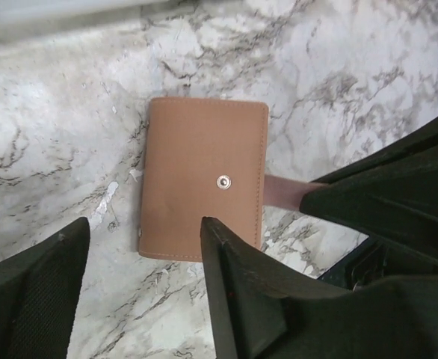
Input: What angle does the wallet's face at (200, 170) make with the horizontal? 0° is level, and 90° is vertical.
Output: 40°
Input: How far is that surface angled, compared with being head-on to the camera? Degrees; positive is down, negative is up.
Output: -2
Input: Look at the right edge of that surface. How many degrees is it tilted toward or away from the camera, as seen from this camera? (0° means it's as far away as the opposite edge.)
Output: Away by 2°
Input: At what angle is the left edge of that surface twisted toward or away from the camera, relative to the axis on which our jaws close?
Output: Away by 6°
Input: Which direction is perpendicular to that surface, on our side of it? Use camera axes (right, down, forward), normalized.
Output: x=0.09, y=-0.01, z=-1.00
